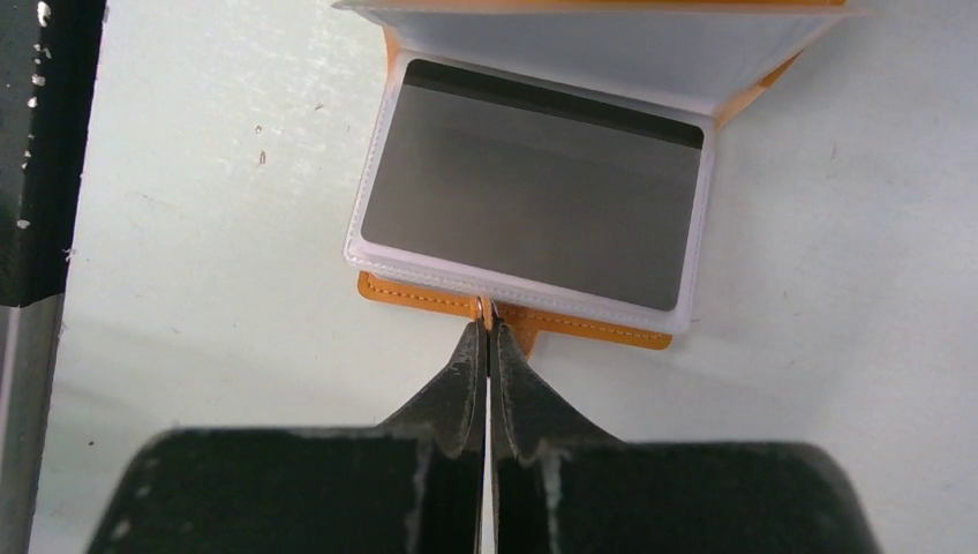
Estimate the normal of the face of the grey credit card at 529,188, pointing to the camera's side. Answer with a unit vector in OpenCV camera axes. x=0.07, y=-0.01, z=-1.00
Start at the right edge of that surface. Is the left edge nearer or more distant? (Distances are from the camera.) nearer
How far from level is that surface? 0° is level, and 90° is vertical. 17 degrees
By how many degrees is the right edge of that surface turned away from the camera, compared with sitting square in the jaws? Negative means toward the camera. 4
